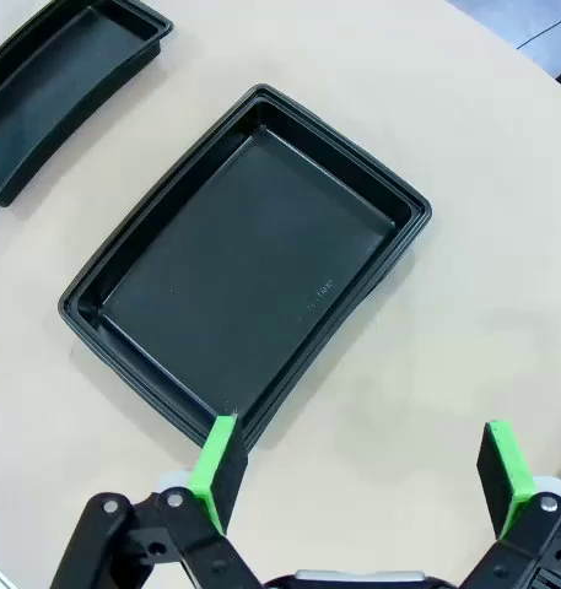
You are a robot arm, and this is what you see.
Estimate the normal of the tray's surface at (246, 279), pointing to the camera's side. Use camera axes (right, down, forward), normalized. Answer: x=-0.01, y=-0.17, z=-0.99
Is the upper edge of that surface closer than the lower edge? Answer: No
